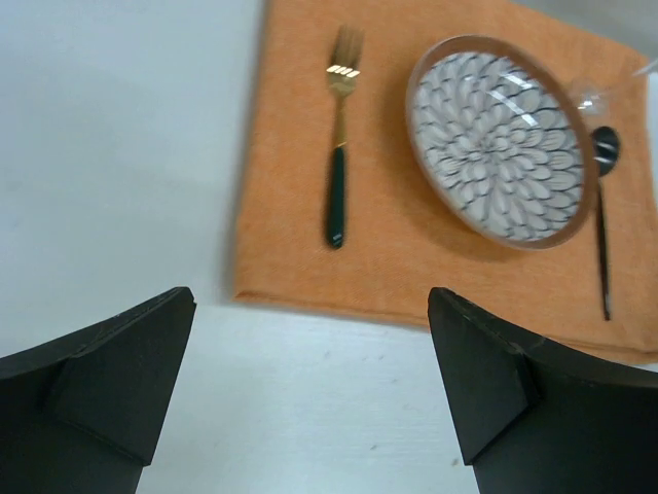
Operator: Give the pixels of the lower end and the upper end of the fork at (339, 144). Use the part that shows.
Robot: (334, 248) and (345, 26)
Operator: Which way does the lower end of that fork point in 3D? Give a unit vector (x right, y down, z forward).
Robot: (-0.05, 0.95, -0.32)
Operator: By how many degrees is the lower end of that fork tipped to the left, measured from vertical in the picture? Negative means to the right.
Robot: 3
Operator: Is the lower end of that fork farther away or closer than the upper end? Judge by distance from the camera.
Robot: closer
